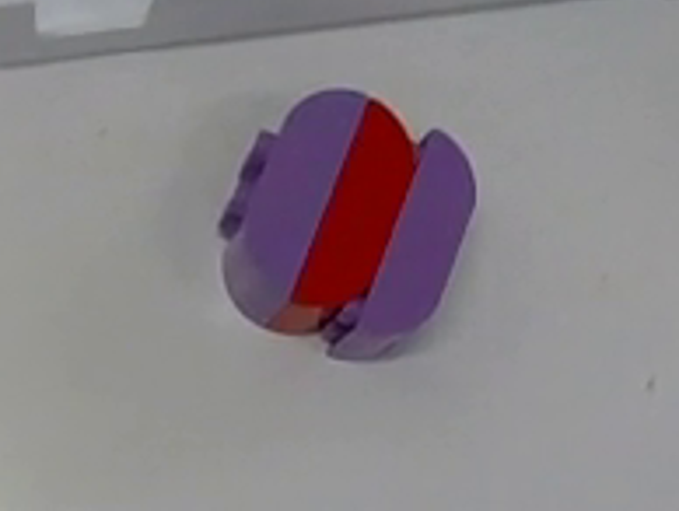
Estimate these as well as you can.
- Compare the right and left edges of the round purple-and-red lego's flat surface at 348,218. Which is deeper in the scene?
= the right edge
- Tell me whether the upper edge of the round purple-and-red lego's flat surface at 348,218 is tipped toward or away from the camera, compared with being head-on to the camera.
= away from the camera
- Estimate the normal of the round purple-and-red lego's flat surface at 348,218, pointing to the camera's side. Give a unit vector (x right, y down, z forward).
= (0.25, -0.28, -0.93)
